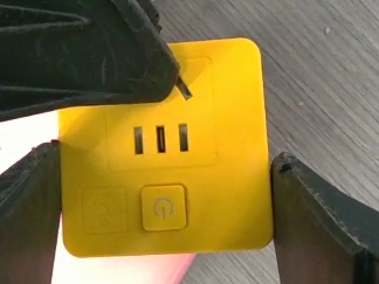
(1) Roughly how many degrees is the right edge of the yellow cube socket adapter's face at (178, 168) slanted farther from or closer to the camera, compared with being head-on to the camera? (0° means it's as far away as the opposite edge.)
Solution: 2 degrees closer
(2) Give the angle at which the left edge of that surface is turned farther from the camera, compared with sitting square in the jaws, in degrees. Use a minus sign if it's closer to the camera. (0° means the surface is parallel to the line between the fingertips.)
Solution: 3
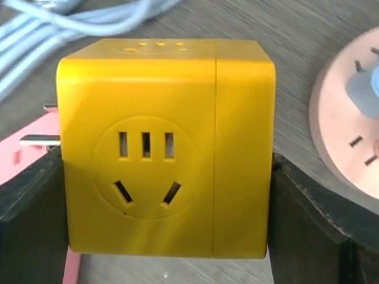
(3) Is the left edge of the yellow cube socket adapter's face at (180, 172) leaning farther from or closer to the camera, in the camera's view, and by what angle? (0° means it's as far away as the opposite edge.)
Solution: 3 degrees farther
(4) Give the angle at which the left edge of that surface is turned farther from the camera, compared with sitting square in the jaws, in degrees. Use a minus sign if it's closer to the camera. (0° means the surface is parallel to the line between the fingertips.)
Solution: 3
